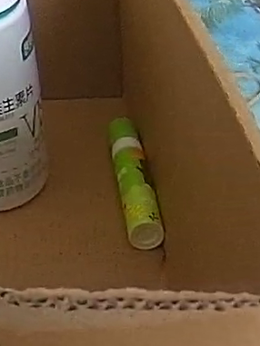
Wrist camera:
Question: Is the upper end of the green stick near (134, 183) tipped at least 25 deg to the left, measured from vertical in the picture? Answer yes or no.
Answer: No

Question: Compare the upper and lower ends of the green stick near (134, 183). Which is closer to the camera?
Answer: Lower

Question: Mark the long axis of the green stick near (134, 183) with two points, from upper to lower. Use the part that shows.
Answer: (117, 118) and (148, 250)

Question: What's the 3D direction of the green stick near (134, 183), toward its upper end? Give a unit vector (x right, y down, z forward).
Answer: x=-0.16, y=-0.68, z=0.71

